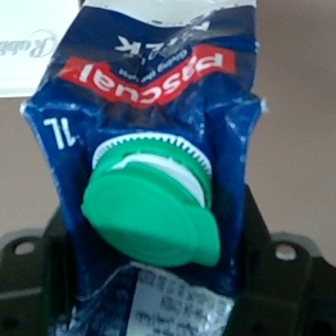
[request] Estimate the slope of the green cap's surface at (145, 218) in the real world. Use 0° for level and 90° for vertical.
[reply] 14°
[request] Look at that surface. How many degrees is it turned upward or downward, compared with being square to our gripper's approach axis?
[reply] downward by 16°
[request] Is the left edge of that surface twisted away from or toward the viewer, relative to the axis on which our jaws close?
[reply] away from the viewer
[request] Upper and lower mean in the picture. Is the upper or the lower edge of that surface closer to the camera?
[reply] the upper edge
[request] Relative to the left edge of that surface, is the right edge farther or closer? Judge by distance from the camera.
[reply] closer
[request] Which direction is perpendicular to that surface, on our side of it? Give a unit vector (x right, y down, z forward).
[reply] (-0.26, 0.61, -0.75)
